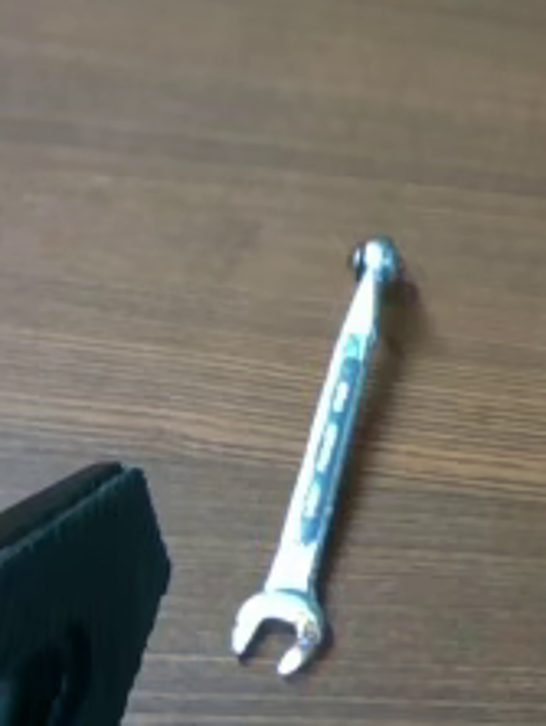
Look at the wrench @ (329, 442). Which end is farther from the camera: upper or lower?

the upper end

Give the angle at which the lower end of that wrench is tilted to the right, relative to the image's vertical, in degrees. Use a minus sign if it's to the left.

-15

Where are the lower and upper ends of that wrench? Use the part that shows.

(267, 673) and (384, 238)

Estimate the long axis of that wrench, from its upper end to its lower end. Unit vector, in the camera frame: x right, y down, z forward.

(-0.23, 0.76, -0.61)

